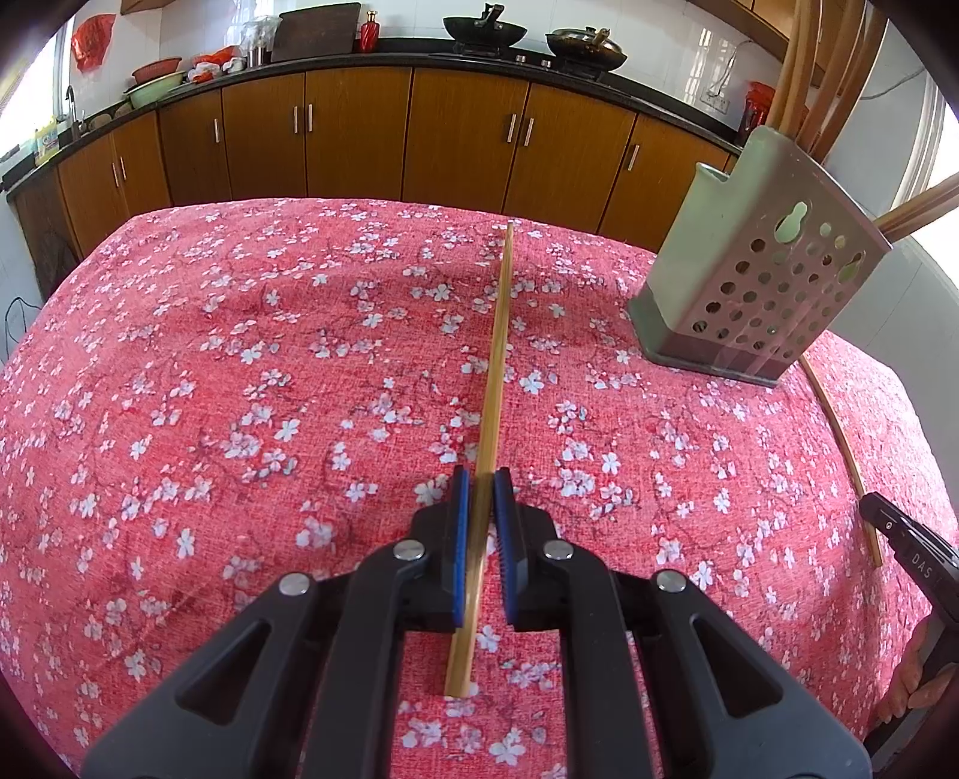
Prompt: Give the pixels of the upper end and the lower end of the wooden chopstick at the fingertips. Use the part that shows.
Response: (509, 223) and (459, 697)

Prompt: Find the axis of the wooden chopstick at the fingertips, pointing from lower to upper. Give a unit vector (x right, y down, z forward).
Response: [0.10, -0.78, 0.61]

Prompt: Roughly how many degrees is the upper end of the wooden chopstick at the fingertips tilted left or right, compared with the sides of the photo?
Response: Right by 6 deg

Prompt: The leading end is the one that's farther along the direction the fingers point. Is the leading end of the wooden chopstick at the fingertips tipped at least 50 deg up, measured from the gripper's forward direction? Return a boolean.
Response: False

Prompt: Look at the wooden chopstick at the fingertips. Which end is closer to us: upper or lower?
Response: The lower end

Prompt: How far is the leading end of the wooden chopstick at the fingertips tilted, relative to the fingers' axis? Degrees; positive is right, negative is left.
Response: 8

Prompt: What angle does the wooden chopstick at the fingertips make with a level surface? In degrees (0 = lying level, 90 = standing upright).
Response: 1 deg

